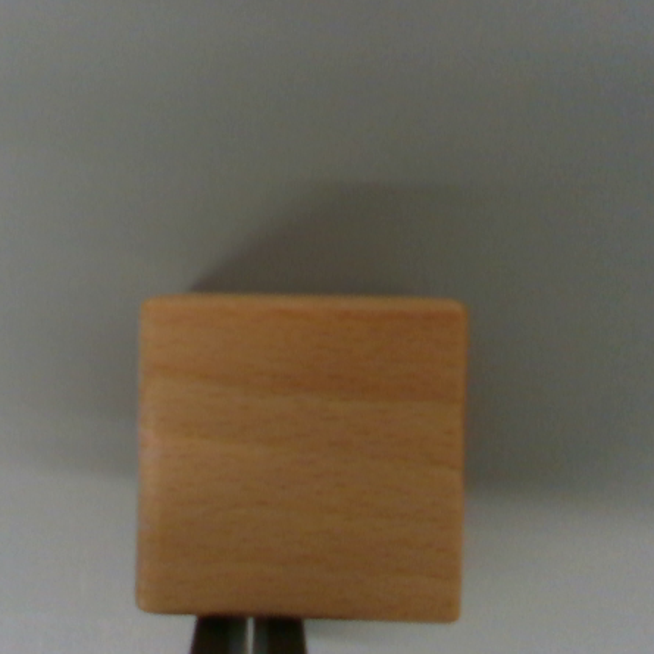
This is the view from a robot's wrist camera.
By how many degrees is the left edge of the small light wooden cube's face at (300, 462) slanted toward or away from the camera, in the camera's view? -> 0°
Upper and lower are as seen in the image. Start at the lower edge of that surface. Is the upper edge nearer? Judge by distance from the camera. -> yes
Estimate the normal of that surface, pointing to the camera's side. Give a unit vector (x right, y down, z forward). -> x=0.03, y=0.07, z=-1.00
